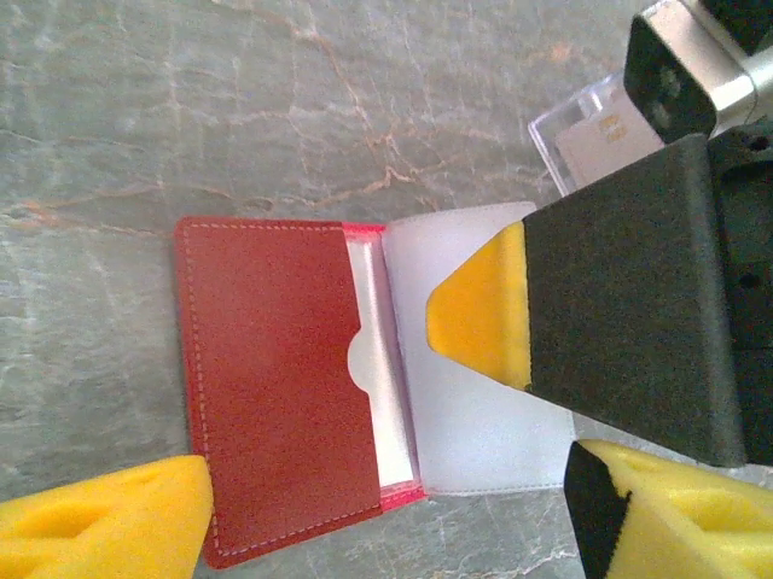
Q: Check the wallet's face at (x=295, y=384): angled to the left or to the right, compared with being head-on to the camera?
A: To the right
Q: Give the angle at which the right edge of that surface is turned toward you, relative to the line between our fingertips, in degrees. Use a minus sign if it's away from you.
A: -30
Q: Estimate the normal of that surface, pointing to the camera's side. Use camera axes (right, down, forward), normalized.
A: (0.48, -0.22, -0.85)
